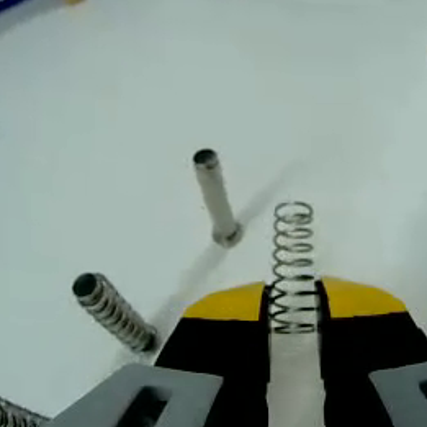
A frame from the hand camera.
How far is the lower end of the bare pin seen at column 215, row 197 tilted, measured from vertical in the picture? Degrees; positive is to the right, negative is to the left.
17
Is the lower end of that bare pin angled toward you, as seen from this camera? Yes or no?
No.
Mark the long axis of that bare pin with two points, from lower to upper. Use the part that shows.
column 231, row 244 and column 201, row 149
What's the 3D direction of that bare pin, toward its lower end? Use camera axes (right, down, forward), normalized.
(0.21, 0.63, 0.75)
